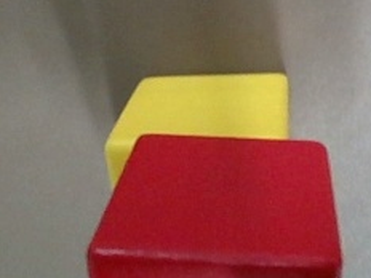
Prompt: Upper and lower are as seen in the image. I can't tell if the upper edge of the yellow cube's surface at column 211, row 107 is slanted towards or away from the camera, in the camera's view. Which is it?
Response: Away.

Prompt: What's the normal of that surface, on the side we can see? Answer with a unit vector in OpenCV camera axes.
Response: (-0.08, -0.88, -0.48)

